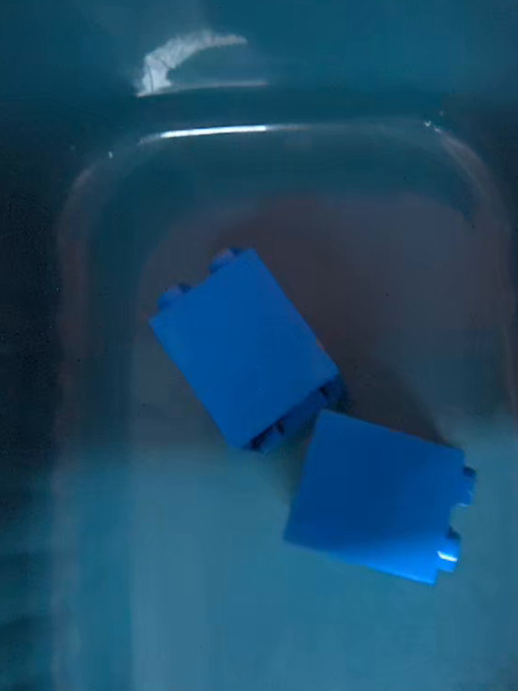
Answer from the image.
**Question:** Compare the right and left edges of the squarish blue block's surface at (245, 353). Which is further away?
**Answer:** Left.

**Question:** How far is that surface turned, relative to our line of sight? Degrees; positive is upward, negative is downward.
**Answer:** 11

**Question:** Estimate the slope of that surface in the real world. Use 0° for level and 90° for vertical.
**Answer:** 1 deg.

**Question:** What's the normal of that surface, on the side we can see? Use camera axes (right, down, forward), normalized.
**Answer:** [-0.21, -0.19, -0.96]

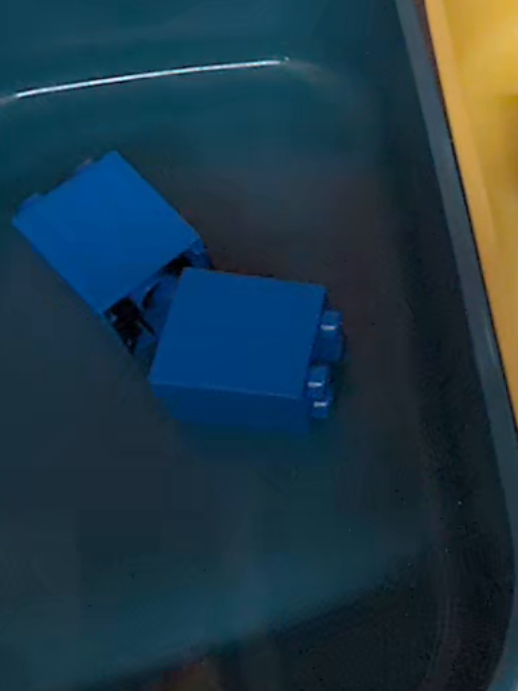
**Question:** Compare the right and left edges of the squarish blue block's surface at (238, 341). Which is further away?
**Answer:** Left.

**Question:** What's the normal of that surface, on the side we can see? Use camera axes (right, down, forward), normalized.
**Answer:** [-0.16, -0.36, -0.92]

